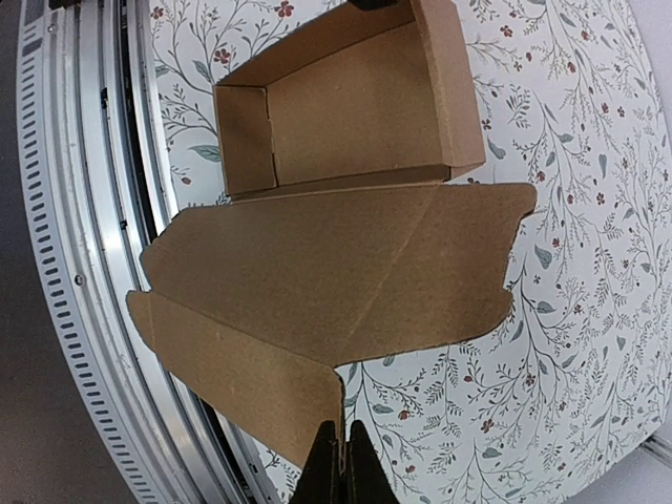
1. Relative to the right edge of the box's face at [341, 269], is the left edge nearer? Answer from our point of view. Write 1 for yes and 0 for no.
0
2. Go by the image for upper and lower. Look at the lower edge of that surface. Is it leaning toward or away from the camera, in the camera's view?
toward the camera
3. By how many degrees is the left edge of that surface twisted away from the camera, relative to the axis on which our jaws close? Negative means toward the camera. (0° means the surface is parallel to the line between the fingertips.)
26
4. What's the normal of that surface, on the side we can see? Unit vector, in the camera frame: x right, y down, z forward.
(-0.46, -0.66, -0.60)
